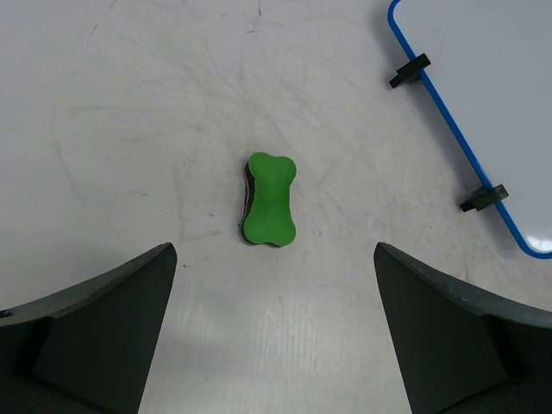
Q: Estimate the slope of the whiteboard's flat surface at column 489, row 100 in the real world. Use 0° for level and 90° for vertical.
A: 37 deg.
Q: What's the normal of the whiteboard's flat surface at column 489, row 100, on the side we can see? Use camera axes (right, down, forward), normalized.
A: x=-0.27, y=0.00, z=-0.96
